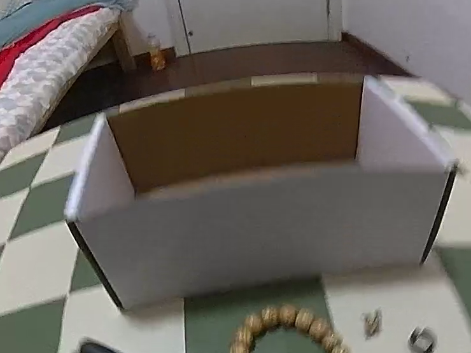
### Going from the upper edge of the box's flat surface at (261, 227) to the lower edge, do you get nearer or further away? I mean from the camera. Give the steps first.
Normal (right, down, forward): [0.12, 0.54, -0.83]
Result: further away

